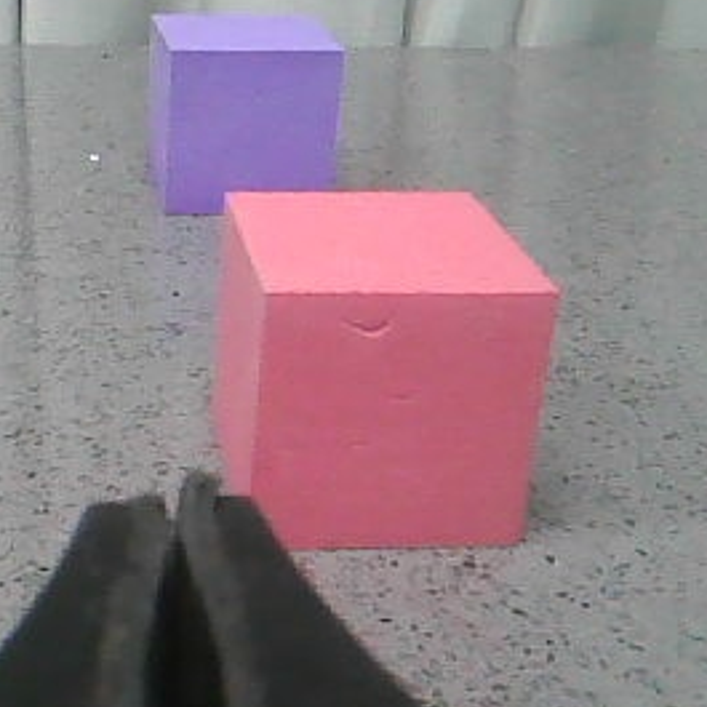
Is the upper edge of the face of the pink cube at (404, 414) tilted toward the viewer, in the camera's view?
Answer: yes
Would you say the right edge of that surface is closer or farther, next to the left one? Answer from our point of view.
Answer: farther
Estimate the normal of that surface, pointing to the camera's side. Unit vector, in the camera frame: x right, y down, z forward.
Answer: [0.19, 0.46, -0.87]
